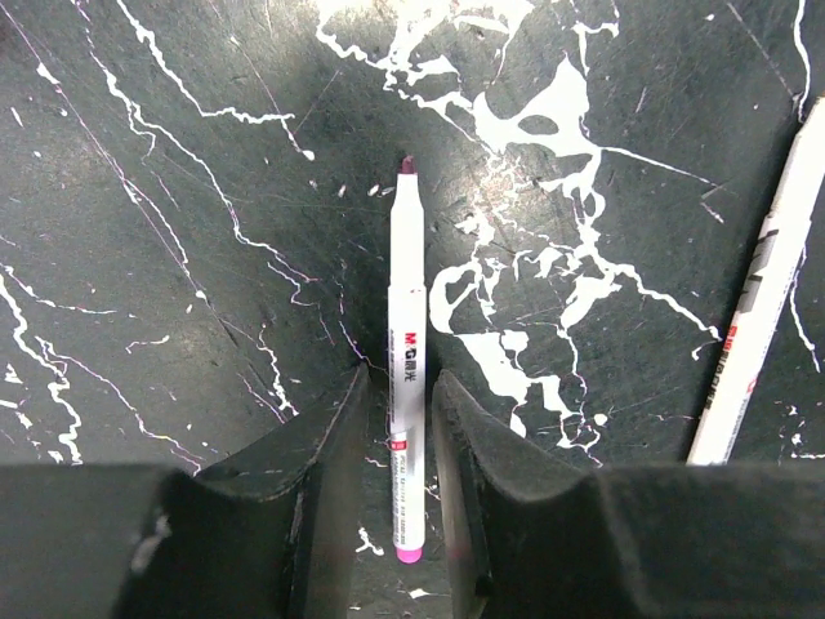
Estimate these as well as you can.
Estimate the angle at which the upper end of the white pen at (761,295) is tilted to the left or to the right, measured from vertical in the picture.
17 degrees right
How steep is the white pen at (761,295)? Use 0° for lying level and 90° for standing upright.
2 degrees
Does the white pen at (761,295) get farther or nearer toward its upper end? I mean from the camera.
nearer
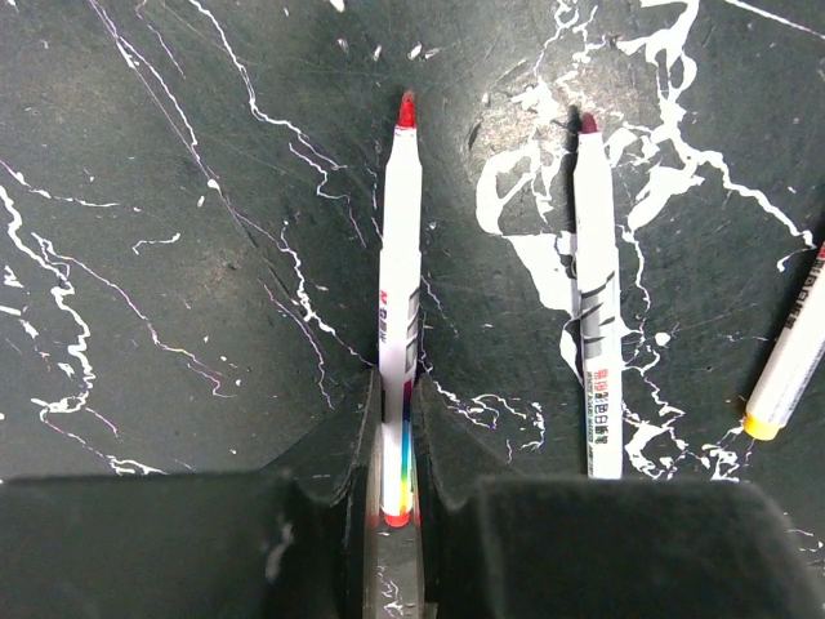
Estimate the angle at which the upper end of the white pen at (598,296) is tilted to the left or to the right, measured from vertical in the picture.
3 degrees left
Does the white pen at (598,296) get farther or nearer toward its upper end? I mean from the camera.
nearer
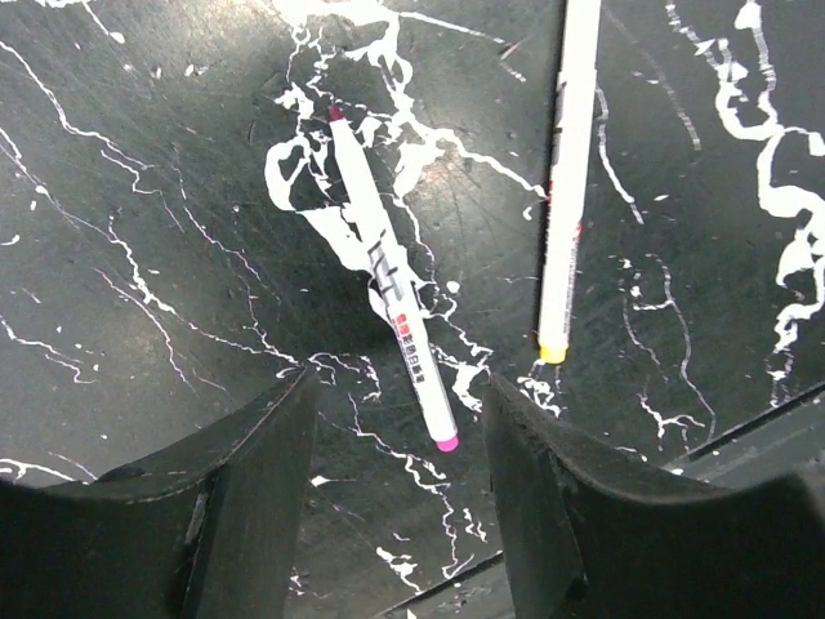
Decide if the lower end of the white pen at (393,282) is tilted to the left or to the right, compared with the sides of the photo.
right
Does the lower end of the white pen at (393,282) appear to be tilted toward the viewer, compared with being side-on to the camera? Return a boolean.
false
